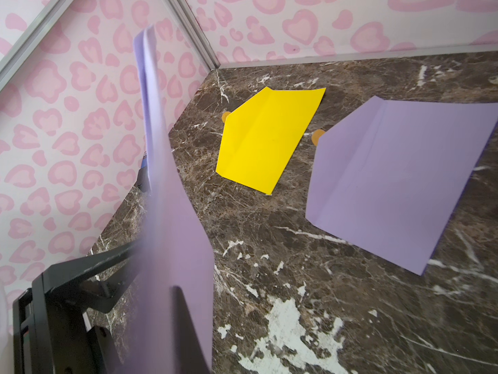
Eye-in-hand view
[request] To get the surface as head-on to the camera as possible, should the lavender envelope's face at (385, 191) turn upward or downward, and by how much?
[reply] turn it down by 27°
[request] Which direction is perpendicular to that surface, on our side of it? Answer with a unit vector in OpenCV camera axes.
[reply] [-0.35, -0.46, -0.82]
